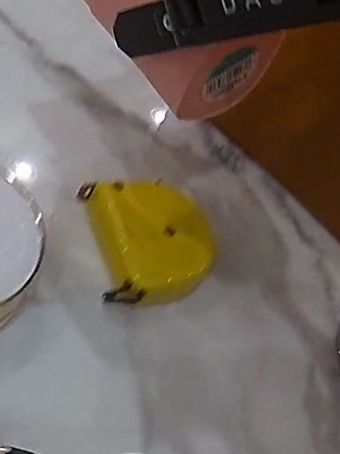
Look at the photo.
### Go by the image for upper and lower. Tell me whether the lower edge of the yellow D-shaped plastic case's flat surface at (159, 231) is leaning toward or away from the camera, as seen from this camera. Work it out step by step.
Normal (right, down, forward): [0.42, -0.53, -0.74]
Result: toward

